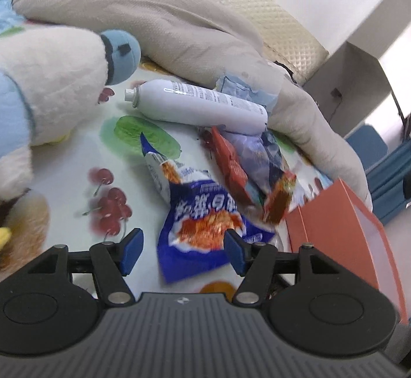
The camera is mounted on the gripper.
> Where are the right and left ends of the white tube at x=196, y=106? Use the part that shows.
x=267, y=123 and x=124, y=94
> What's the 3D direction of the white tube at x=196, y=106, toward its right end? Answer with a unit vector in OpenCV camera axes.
x=0.87, y=0.03, z=0.49
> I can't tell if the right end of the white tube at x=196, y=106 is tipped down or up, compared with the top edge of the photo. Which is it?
Down.
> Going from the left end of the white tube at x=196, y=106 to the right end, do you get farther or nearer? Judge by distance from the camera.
Farther.
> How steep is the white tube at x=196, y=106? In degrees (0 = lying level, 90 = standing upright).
10°.
